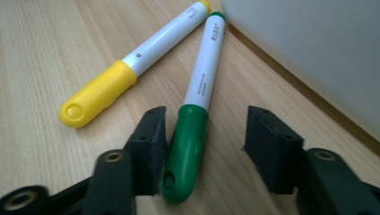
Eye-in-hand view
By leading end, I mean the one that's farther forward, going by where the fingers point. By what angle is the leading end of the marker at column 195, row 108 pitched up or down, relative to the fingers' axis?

up by 42°

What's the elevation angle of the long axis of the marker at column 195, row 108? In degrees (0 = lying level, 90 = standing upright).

0°

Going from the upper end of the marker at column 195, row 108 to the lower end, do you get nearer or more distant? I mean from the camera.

nearer

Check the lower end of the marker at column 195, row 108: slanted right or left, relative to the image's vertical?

left

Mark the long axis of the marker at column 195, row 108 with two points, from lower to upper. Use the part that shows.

column 172, row 203 and column 219, row 12

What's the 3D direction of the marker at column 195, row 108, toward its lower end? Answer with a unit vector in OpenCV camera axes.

(-0.22, 0.84, -0.49)

